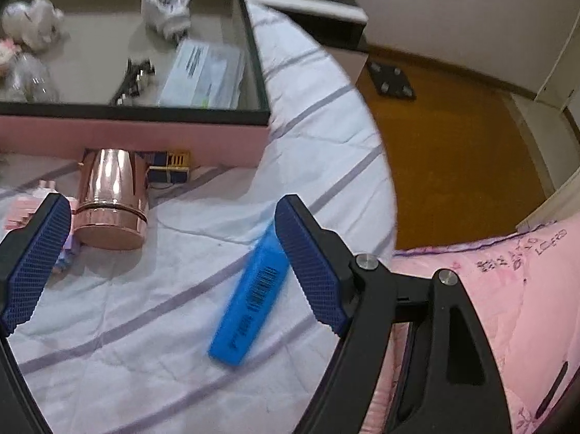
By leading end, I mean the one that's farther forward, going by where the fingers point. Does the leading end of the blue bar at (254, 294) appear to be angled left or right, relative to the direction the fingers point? right
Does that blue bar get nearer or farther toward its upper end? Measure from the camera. farther
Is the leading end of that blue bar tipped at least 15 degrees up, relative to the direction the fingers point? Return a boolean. true
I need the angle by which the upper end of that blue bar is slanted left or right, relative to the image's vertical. right by 21 degrees
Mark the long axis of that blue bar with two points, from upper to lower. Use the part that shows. (279, 222) and (224, 364)
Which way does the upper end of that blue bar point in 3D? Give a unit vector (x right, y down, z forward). x=0.22, y=-0.88, z=0.43
